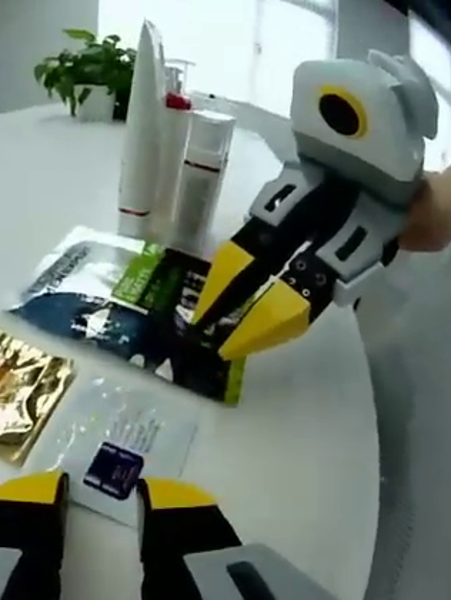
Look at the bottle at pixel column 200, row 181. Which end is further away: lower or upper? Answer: the lower end
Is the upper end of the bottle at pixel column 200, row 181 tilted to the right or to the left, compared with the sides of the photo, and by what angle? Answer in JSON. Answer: {"direction": "right", "degrees": 11}
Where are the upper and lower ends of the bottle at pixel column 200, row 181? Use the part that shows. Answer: column 212, row 112 and column 184, row 252
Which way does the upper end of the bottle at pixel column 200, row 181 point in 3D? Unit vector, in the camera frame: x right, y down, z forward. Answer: [0.33, -0.77, -0.54]
